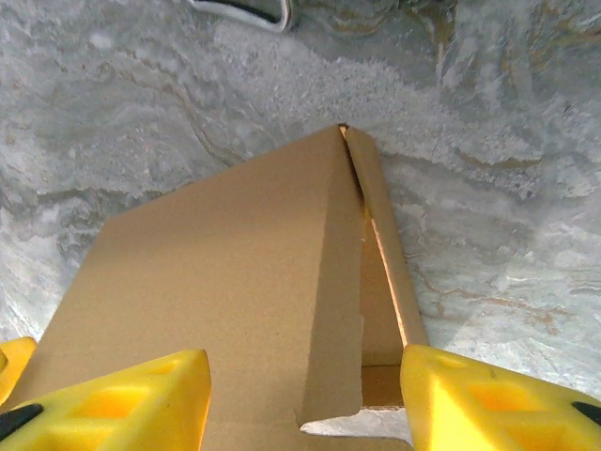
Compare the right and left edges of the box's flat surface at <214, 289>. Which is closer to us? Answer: Right.
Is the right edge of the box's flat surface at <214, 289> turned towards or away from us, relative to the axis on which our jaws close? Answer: Towards.
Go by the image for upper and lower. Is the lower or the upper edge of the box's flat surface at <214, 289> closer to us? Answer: Lower.
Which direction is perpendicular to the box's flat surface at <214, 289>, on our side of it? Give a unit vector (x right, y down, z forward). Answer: (-0.54, -0.55, -0.64)
